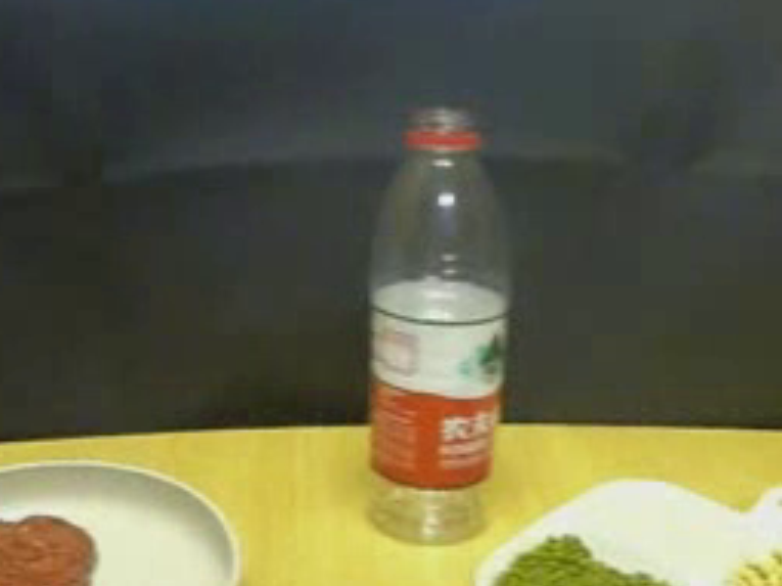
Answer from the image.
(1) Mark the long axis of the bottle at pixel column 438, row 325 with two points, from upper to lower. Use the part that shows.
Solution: column 440, row 109 and column 426, row 542
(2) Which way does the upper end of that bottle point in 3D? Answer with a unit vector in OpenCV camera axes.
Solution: (0.03, -0.99, -0.12)
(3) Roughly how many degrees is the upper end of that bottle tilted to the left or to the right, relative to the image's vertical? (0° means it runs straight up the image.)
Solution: 2° right
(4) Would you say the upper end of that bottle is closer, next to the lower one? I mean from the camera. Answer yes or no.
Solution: yes
